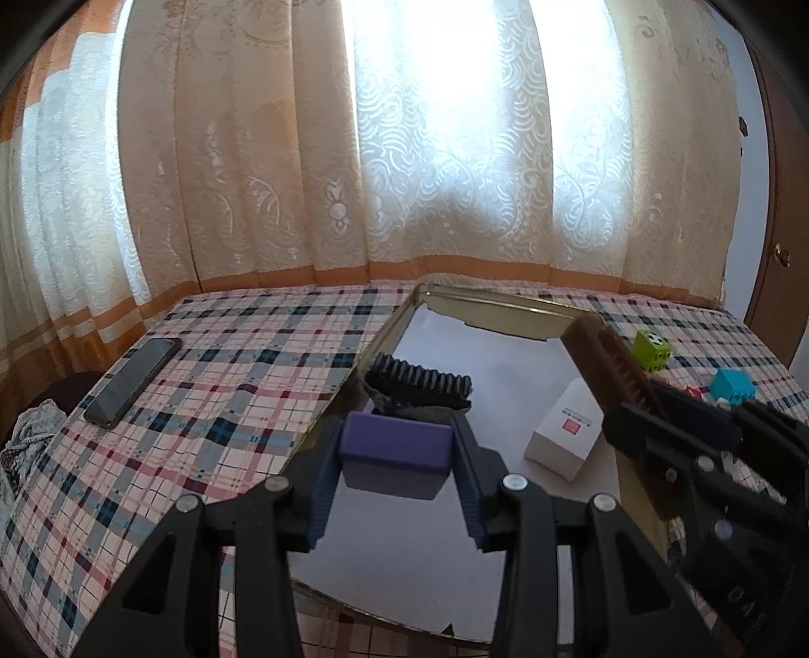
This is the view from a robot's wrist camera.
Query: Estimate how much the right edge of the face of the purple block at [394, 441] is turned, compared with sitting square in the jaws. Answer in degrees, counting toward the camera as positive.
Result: -1
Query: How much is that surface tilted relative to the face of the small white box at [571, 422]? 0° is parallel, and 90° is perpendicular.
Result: 14 degrees
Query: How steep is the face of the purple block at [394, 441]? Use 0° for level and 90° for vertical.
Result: 15 degrees
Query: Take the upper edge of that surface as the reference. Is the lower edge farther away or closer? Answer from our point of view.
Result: Closer
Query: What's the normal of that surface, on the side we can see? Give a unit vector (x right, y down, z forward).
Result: x=0.05, y=-0.72, z=-0.69
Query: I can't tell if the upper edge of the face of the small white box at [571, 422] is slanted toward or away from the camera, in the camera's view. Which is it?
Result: Away from the camera
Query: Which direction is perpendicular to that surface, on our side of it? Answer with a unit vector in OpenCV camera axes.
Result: x=-0.03, y=-0.86, z=-0.51
